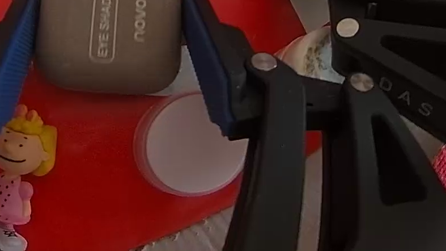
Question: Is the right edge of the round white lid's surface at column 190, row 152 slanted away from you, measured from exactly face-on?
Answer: Yes.

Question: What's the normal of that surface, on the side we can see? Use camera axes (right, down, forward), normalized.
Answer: x=0.40, y=0.05, z=-0.92

